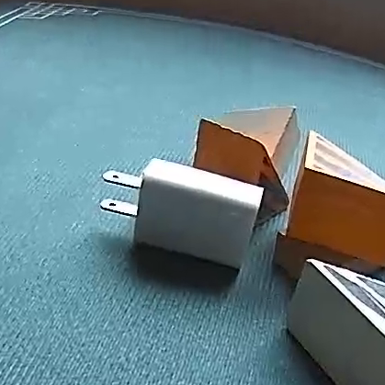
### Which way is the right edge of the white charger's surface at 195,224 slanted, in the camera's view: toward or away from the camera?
Toward.

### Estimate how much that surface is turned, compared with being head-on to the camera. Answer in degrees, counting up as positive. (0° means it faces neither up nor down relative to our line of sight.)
-26

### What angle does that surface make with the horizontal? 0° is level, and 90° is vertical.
85 degrees.

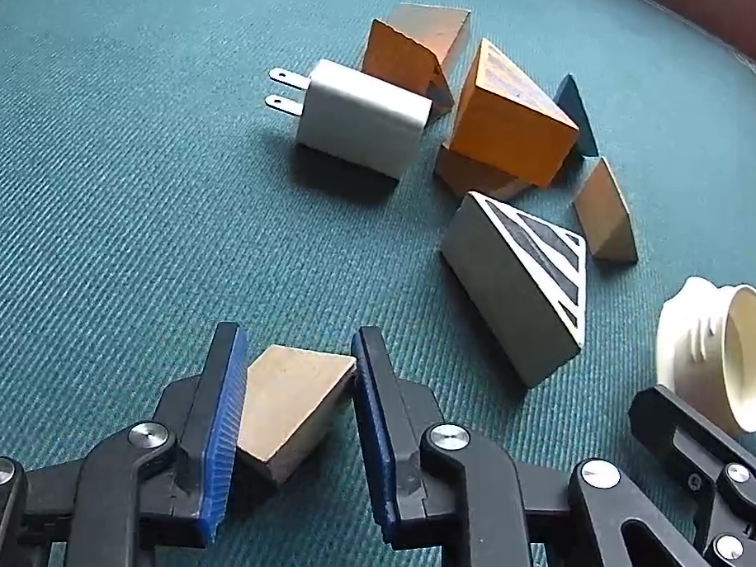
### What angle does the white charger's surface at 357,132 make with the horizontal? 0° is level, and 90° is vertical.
85 degrees.

